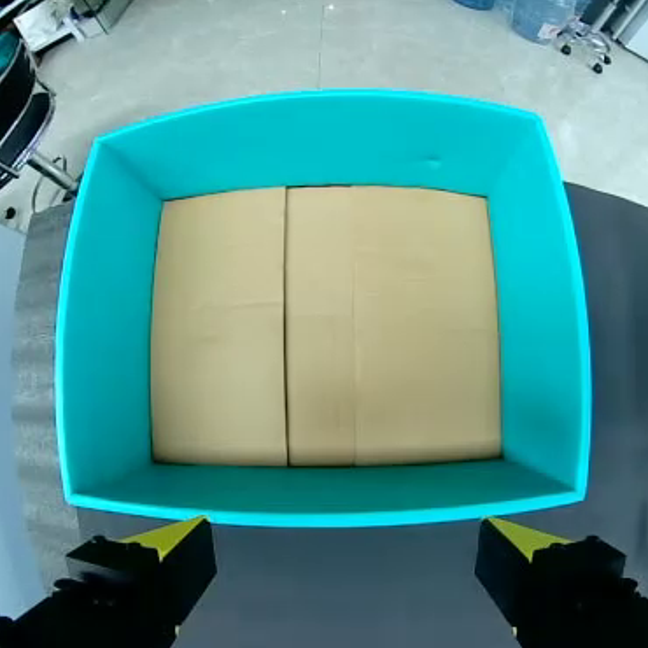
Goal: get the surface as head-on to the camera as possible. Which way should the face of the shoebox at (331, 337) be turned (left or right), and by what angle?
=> turn it 1° right
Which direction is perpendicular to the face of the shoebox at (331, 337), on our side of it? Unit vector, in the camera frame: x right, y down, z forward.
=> (-0.04, -0.16, -0.99)
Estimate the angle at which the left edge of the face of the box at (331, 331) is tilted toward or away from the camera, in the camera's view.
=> 1° away
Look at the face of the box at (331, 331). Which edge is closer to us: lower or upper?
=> lower
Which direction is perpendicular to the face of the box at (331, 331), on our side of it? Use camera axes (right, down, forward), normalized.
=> (-0.04, -0.16, -0.99)
